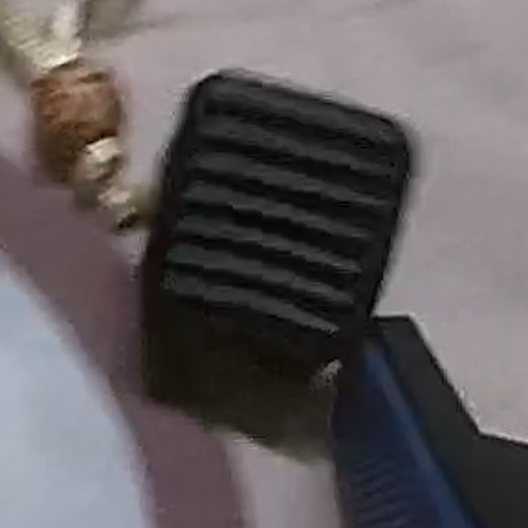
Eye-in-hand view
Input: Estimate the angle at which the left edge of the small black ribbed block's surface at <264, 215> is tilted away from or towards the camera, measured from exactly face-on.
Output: 3° towards the camera
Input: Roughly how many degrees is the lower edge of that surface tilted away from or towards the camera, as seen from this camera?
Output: 0°
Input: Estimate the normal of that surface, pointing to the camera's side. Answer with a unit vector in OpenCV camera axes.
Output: (0.05, 0.05, -1.00)
